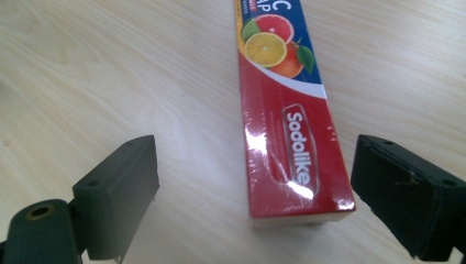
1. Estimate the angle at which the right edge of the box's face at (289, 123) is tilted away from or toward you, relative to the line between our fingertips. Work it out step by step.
Normal (right, down, forward): (-0.06, -0.43, -0.90)
Line between the fingertips: (1.00, 0.01, 0.01)
Result: toward me by 4°
